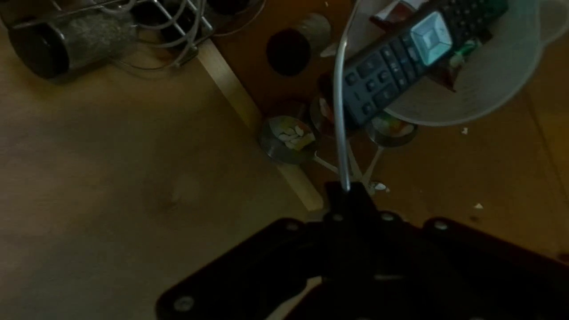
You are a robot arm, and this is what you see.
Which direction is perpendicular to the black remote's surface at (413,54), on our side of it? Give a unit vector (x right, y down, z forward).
(0.34, 0.12, -0.93)
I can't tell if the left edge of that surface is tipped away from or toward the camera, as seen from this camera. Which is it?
Toward.
